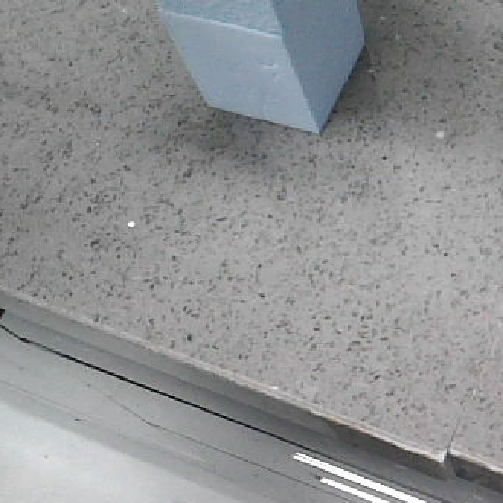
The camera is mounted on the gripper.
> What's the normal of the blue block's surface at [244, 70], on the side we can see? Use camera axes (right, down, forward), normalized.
x=-0.43, y=0.83, z=-0.34
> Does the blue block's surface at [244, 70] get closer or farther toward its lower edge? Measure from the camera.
farther
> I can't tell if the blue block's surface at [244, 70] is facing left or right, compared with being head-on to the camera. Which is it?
left
